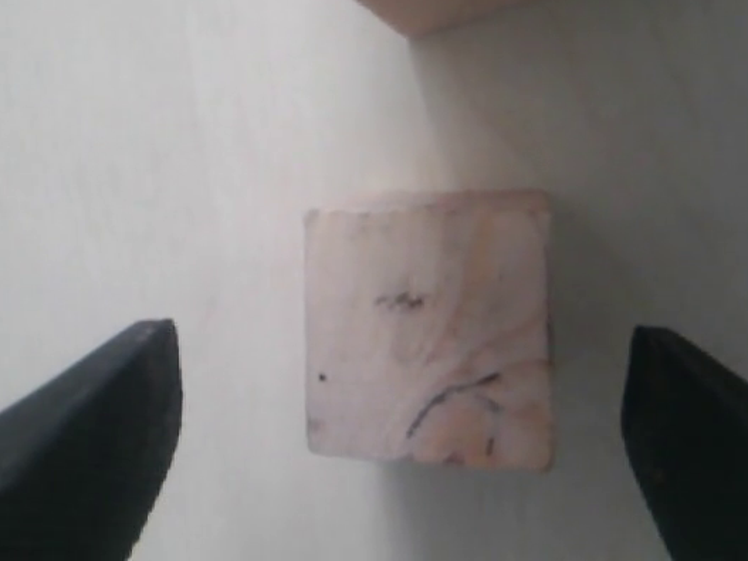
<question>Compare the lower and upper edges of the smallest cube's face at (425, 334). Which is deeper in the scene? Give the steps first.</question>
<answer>Normal (right, down, forward): (-0.25, 0.17, -0.95)
Result: the lower edge</answer>
